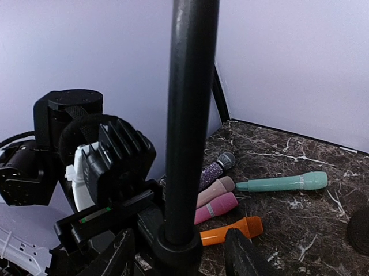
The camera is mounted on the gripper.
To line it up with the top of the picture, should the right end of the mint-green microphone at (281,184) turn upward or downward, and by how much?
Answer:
Turn it 5 degrees down
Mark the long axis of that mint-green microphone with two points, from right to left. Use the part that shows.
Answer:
(327,179) and (236,187)
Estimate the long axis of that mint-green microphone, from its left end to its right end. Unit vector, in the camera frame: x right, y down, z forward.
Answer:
[0.86, -0.14, -0.49]
